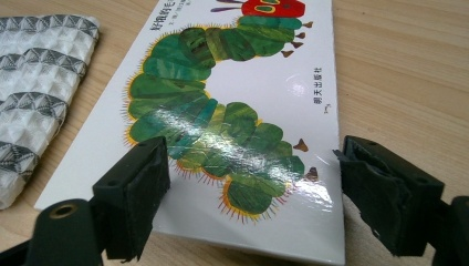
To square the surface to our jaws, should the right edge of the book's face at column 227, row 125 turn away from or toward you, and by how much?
turn it 6 degrees away from me
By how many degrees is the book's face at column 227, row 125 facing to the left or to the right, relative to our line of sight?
8 degrees to the left
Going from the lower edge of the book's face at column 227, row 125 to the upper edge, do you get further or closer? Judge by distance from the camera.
further
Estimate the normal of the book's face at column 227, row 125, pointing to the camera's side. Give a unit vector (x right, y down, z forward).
x=-0.09, y=-0.53, z=-0.84
